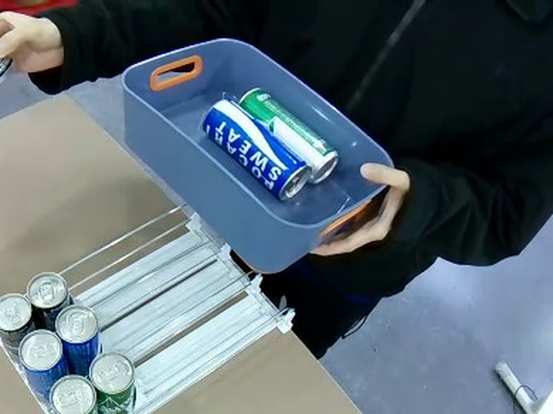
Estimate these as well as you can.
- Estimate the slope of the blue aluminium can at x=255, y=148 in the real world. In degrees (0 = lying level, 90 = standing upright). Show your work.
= Ends: right x=300, y=189; left x=210, y=109
Axis, left to right (right, down, forward): [0.68, 0.67, -0.29]
Up: [0.26, -0.63, -0.73]
Result: 2°
